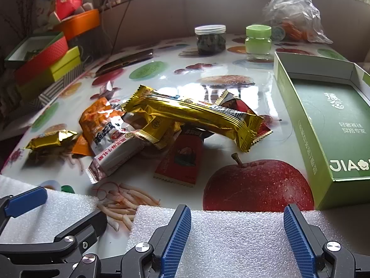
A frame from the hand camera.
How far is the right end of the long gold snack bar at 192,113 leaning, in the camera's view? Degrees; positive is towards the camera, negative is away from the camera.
26
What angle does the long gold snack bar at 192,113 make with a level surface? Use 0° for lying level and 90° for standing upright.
9°
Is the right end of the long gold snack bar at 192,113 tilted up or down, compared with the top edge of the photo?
Down
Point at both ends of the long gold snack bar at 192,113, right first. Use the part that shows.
258,133 and 125,95
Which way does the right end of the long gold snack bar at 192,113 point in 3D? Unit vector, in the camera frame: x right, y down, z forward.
[0.88, 0.30, -0.38]
